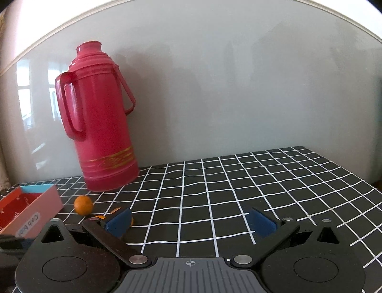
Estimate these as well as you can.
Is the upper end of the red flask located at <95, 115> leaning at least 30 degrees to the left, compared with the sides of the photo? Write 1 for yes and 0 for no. 0
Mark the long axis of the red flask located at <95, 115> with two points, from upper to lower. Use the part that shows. <84, 42> and <117, 187>
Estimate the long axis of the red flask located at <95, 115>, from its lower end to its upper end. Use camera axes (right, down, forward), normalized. (-0.16, -0.95, -0.28)
